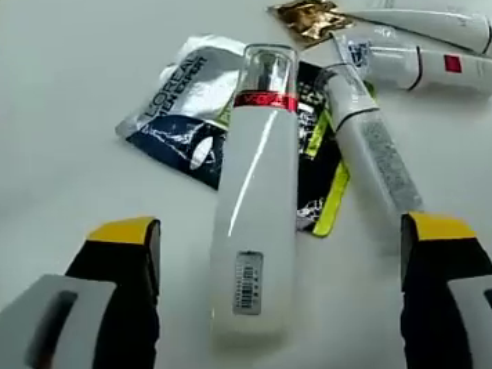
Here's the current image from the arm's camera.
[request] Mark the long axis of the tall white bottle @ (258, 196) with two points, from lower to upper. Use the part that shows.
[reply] (248, 345) and (271, 44)
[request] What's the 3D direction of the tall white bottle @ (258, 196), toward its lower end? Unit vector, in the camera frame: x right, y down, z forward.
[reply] (-0.10, 0.95, -0.31)
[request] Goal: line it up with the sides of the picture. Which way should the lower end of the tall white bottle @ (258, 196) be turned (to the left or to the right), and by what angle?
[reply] Turn it right by 4°
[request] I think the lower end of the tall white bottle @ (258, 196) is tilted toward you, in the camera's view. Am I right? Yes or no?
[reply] Yes
